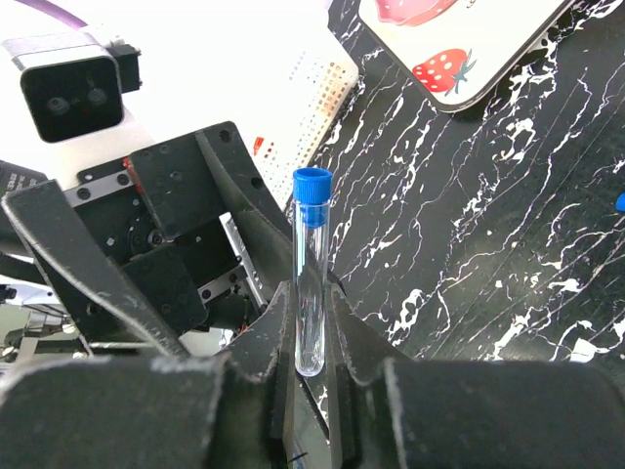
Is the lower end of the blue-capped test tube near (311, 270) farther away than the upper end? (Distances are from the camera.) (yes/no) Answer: Yes.
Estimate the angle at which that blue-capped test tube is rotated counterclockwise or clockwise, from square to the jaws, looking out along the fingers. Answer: Clockwise by 1 degree.
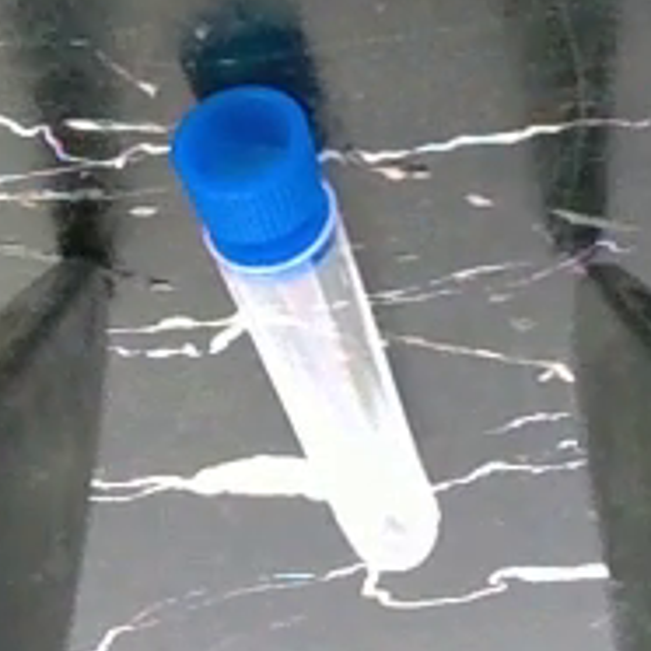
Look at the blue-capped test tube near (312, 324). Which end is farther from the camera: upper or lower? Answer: Lower.
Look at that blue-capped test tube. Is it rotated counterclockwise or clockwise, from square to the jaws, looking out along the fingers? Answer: Counterclockwise.
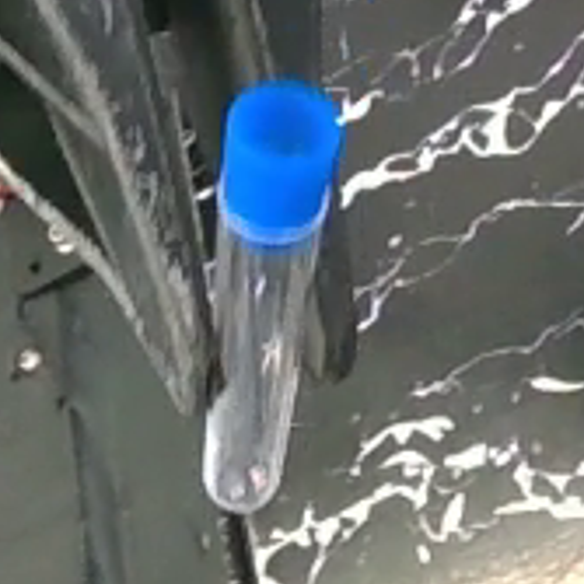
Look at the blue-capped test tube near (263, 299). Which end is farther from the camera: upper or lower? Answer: Lower.
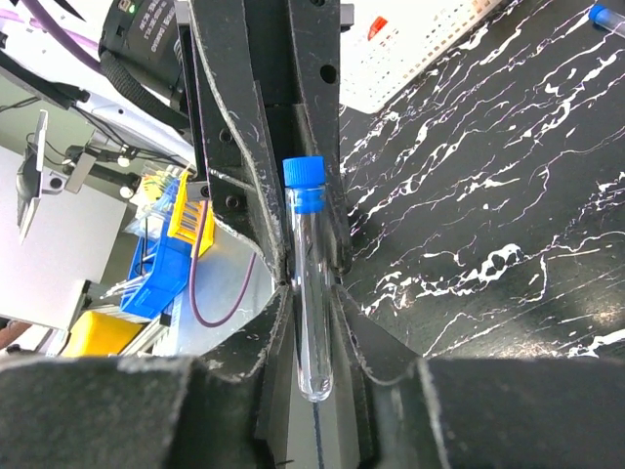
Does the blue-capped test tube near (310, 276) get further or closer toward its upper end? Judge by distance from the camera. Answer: Closer.
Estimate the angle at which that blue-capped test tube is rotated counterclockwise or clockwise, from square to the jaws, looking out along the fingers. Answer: Counterclockwise by 3 degrees.
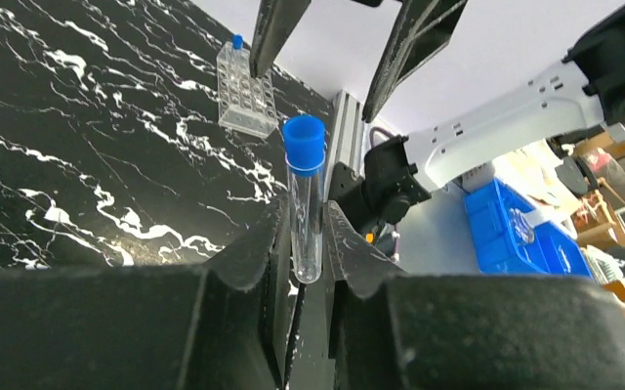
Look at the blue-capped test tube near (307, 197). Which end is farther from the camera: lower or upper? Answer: Lower.
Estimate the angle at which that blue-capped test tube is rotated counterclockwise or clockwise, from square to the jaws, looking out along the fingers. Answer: Counterclockwise by 1 degree.
